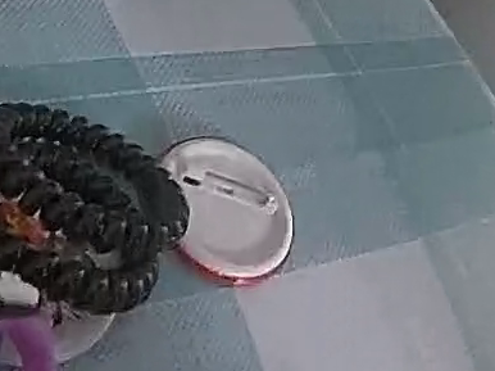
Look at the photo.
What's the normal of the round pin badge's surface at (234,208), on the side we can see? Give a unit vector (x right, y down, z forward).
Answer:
[0.49, -0.51, -0.70]
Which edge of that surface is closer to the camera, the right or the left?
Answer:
The left edge
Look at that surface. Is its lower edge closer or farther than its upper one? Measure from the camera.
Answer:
Closer
